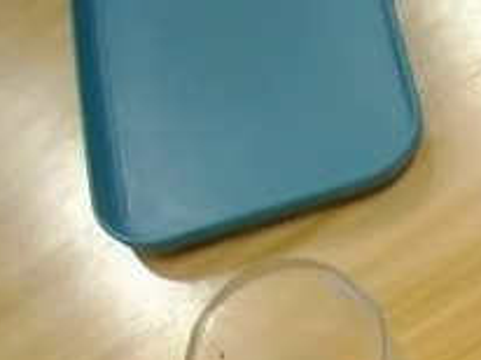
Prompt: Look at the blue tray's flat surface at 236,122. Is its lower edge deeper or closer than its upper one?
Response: closer

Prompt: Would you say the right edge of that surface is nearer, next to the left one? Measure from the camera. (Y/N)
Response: Y

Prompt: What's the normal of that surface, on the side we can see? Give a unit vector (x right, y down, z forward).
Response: x=-0.46, y=-0.59, z=-0.66

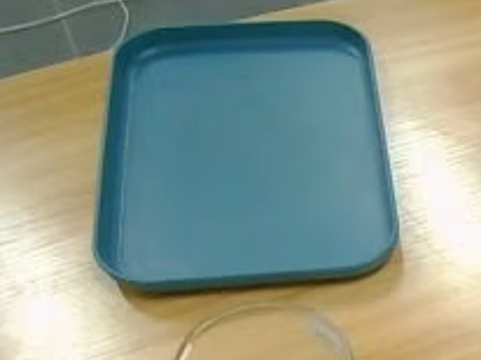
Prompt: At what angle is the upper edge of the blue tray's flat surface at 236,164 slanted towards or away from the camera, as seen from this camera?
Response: away by 53 degrees

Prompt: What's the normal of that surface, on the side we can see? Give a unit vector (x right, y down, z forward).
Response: x=-0.23, y=-0.76, z=-0.60

